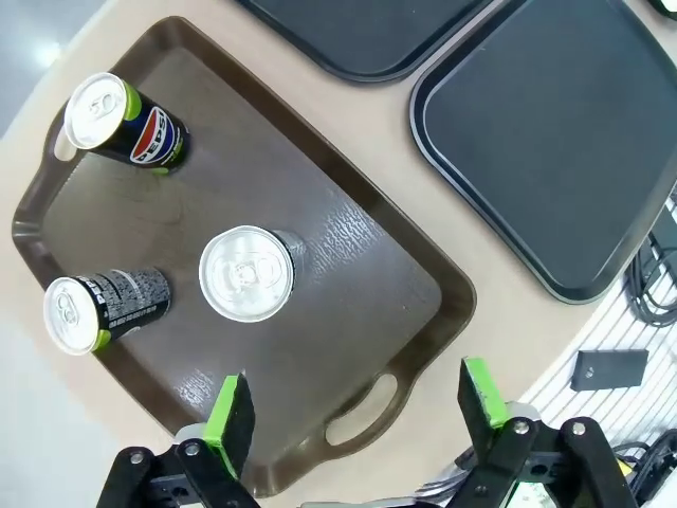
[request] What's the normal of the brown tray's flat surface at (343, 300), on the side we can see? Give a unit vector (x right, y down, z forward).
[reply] [-0.01, 0.06, -1.00]
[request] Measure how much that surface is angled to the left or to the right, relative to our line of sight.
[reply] 0°
